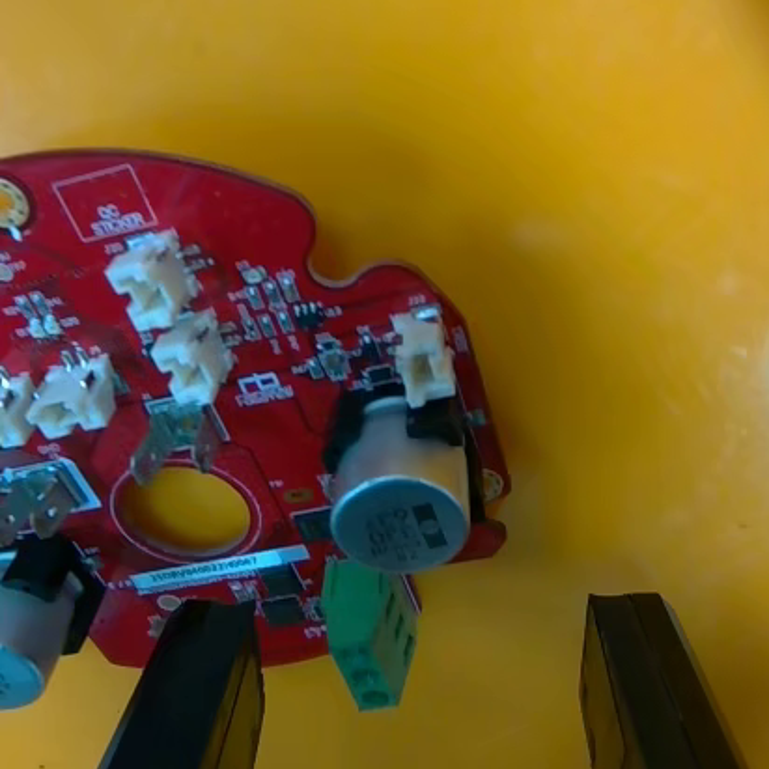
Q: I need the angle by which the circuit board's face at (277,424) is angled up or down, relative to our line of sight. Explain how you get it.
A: Normal (right, down, forward): x=-0.04, y=0.58, z=-0.81
Result: down by 39°
